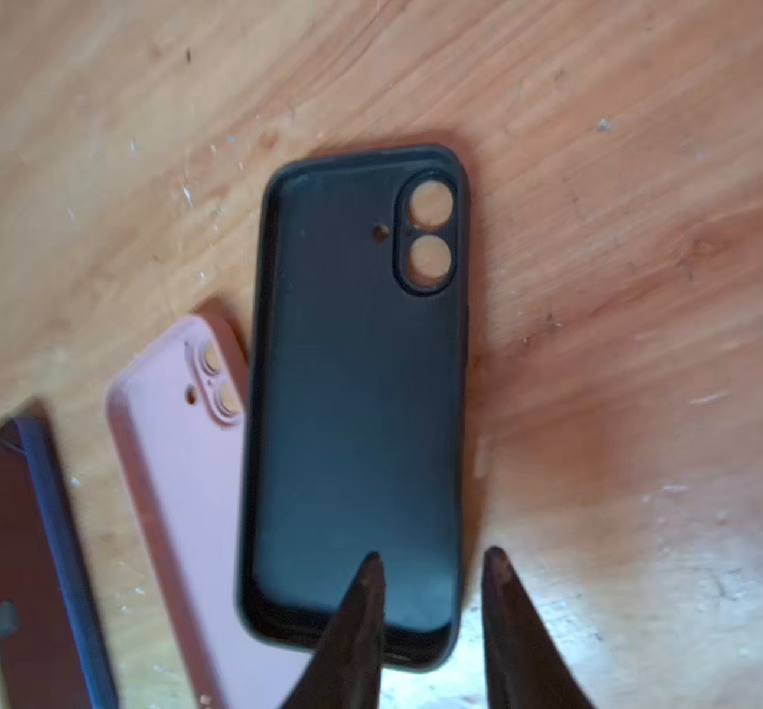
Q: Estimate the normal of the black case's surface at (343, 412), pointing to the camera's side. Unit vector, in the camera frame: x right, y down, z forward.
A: [-0.37, -0.04, -0.93]
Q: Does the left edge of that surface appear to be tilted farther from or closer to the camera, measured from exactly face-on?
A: farther
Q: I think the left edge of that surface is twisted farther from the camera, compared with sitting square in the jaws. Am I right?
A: yes
